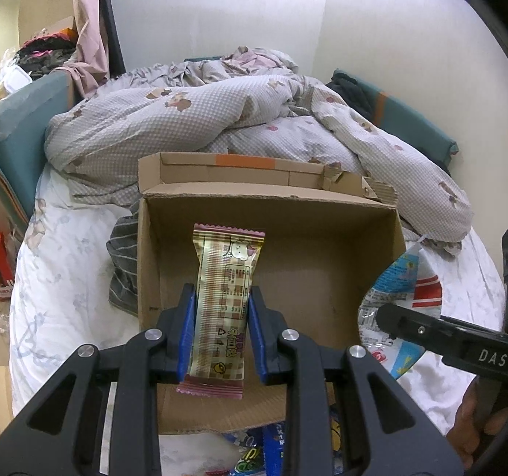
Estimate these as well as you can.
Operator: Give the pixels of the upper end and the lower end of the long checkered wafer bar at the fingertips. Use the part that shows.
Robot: [228, 226] and [214, 396]
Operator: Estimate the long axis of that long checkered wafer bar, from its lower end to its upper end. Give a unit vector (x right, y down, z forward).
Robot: x=0.04, y=-0.96, z=0.27
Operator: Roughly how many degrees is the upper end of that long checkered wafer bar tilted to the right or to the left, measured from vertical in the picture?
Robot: 5° right
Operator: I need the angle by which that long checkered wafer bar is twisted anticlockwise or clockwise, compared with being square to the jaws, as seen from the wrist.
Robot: 5° clockwise
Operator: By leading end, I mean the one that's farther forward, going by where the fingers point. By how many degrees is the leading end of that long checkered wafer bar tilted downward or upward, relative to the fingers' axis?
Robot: 59° up
